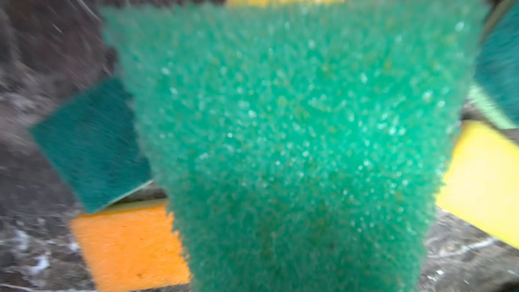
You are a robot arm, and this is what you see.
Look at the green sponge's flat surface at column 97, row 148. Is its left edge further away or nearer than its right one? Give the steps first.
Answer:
Normal (right, down, forward): [-0.16, 0.15, -0.98]
Result: Further away
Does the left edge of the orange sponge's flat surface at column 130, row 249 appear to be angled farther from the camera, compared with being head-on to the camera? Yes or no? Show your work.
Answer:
Normal (right, down, forward): [-0.14, 0.13, -0.98]
Result: Yes
